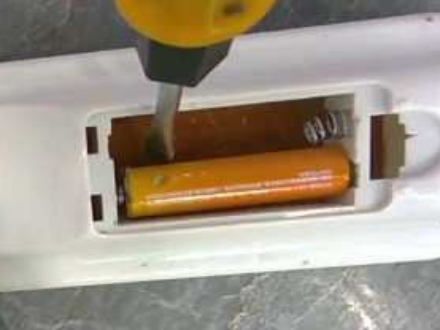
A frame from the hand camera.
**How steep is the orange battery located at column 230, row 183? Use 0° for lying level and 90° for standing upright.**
2 deg

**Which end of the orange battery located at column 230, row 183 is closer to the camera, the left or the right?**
the left end

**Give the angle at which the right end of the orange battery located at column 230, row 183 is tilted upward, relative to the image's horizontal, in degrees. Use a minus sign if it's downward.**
6

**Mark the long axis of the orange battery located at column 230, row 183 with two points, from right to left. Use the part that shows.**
column 350, row 171 and column 124, row 194

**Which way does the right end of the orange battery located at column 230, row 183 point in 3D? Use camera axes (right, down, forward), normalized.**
(0.97, -0.09, 0.22)

